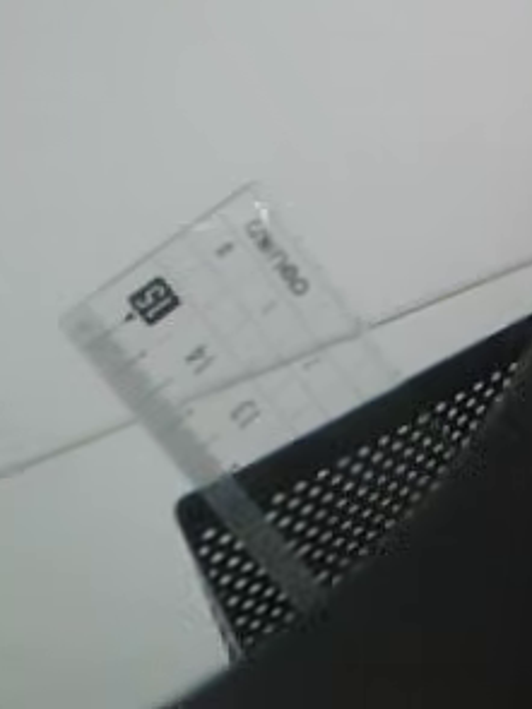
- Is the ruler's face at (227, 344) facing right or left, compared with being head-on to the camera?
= right
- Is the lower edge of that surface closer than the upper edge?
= no
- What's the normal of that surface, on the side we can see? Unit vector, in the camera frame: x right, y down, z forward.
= [0.38, 0.17, -0.91]
